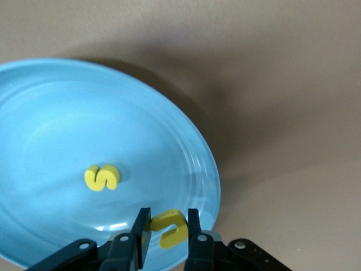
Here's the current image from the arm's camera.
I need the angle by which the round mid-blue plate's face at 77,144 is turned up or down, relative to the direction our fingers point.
Down by 20°

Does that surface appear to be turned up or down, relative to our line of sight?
Down

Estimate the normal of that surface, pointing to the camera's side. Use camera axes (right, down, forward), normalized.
x=0.00, y=0.41, z=-0.91

